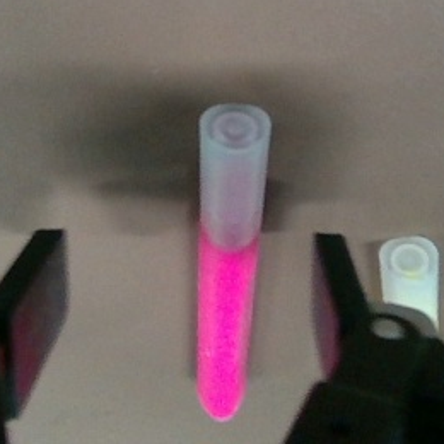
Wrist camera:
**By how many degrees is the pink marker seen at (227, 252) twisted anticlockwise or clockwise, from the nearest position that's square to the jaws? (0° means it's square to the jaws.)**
Clockwise by 3 degrees.

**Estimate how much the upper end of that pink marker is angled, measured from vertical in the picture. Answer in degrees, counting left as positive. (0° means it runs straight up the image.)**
-2

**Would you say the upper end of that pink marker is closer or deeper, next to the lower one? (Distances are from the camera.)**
Closer.

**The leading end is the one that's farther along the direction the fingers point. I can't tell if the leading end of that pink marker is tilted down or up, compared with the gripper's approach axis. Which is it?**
Down.

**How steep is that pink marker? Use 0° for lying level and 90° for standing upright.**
2 degrees.

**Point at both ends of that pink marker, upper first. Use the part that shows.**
(233, 104) and (220, 421)

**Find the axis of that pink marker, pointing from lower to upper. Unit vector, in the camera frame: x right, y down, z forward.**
[0.02, -0.63, -0.78]

